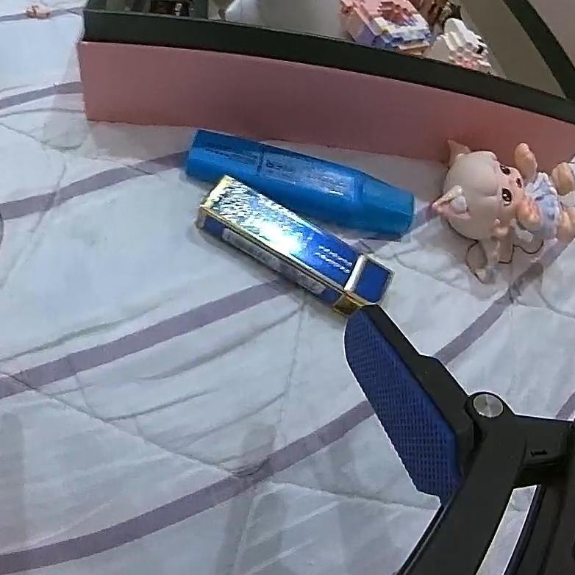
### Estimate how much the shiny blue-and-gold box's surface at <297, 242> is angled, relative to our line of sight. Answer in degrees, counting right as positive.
17

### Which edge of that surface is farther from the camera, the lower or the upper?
The upper edge.

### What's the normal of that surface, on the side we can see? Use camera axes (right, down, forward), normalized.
[0.26, -0.30, -0.92]

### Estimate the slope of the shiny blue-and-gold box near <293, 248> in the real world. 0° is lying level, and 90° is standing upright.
2 degrees.

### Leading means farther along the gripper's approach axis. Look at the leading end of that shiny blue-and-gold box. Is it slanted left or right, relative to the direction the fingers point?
Left.

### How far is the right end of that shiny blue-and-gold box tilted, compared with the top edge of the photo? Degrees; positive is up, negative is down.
-33

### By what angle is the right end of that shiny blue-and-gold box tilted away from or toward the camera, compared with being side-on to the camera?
Away from the camera by 3 degrees.

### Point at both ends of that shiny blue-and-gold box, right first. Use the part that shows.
<377, 305> and <207, 192>

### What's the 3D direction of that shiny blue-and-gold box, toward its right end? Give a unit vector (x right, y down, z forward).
[0.83, 0.55, 0.08]

